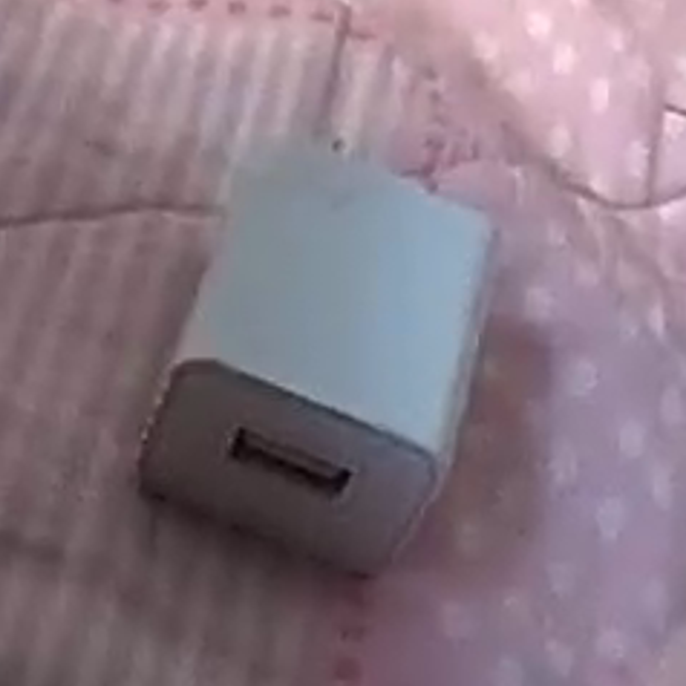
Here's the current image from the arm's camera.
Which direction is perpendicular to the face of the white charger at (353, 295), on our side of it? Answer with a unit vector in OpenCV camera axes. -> [0.33, -0.69, -0.65]
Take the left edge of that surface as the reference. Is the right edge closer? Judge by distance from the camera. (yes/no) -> no
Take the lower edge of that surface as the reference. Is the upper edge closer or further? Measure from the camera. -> further
